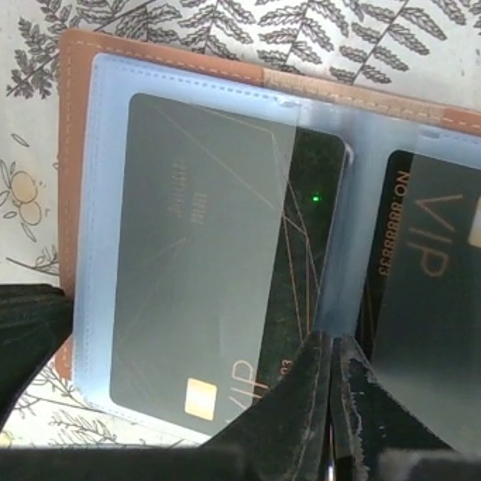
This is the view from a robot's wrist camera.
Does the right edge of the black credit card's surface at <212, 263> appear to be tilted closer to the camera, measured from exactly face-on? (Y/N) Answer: Y
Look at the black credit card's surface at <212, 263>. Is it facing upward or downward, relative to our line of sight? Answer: Down
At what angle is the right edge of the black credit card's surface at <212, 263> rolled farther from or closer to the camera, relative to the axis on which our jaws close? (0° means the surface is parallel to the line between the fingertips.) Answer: 18 degrees closer
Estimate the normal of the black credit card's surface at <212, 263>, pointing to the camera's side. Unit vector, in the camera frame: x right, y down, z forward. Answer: x=-0.46, y=0.19, z=-0.87
